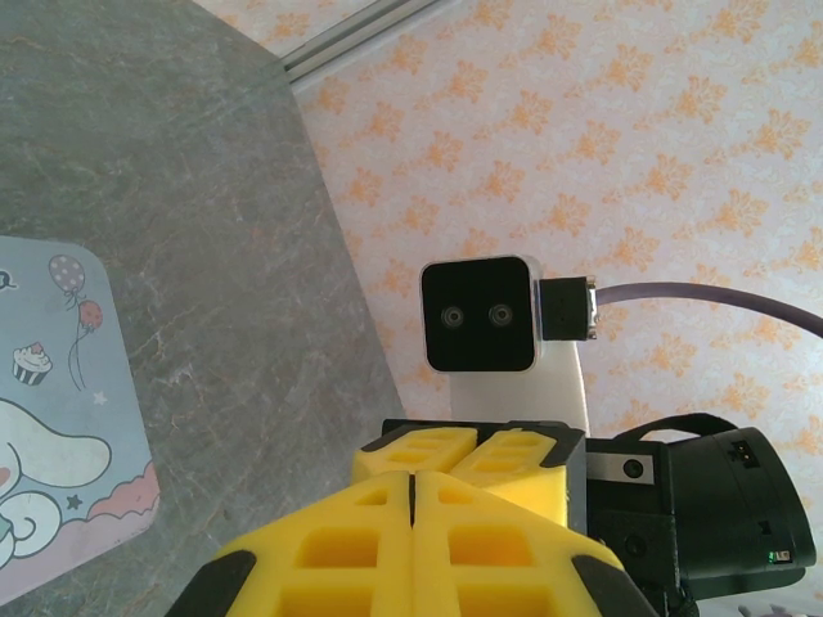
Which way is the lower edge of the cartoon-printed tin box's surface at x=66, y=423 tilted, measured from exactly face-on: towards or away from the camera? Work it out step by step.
Normal (right, down, forward): (0.90, -0.30, -0.32)
Result: towards the camera
